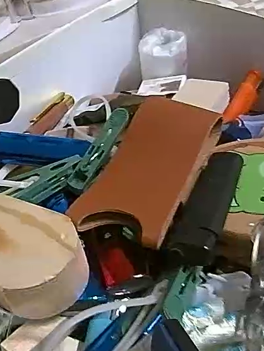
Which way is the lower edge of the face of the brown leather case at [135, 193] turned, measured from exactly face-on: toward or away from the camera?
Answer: toward
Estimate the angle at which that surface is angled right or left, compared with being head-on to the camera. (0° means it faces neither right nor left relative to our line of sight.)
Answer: 5° left
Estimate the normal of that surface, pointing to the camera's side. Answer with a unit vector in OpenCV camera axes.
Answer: [-0.07, -0.78, -0.63]
